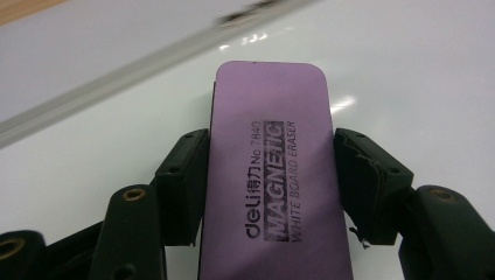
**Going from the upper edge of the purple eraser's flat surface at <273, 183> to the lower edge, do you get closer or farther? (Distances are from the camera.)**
closer

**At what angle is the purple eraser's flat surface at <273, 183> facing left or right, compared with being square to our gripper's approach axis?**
3 degrees right

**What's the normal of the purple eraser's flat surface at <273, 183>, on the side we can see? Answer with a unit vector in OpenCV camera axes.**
(0.04, -0.42, -0.90)

